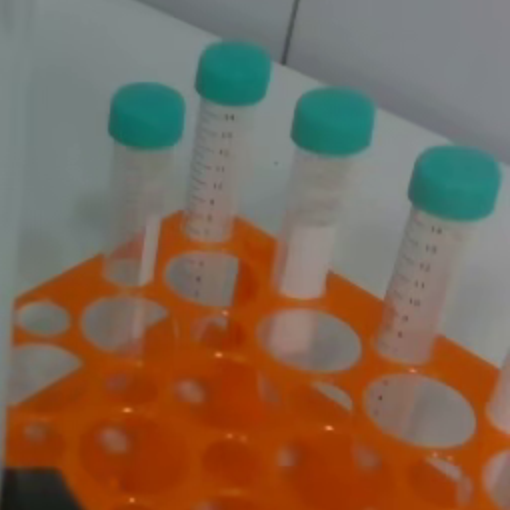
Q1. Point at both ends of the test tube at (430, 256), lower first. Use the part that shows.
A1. (396, 361) and (466, 148)

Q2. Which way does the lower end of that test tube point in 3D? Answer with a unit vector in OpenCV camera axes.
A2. (-0.14, 0.73, 0.67)

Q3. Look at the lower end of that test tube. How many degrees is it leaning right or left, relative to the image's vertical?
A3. left by 18 degrees

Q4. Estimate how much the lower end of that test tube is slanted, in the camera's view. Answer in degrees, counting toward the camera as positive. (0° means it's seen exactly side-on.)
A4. -41

